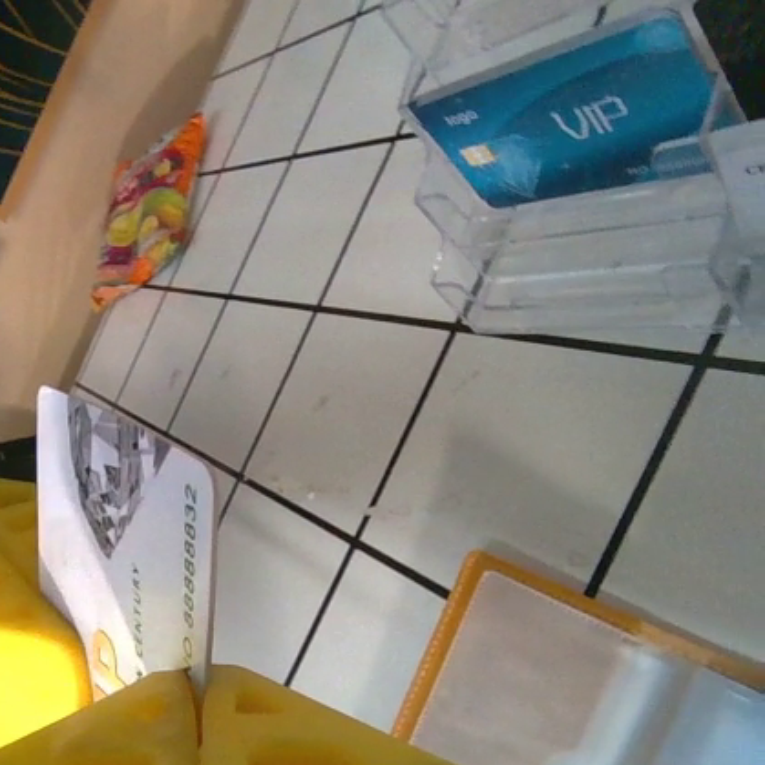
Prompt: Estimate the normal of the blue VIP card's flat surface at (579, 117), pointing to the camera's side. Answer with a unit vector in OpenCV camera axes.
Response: x=-0.46, y=0.82, z=-0.34

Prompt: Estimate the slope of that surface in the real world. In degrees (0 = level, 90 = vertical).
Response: 78°.

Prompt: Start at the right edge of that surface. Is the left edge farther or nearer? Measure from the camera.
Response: Farther.

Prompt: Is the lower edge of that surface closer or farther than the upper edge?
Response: Farther.

